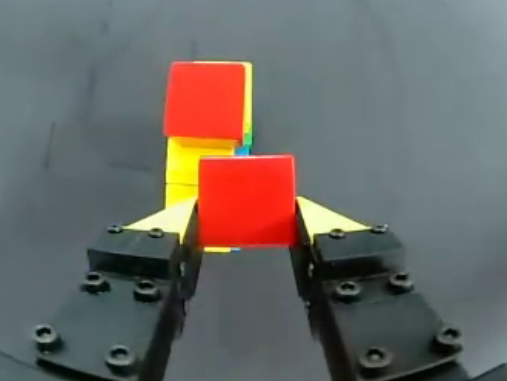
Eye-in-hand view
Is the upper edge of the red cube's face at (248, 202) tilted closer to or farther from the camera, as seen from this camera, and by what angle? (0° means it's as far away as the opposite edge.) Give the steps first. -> Normal (right, down, forward): x=0.01, y=0.09, z=-1.00
Result: 7° closer.
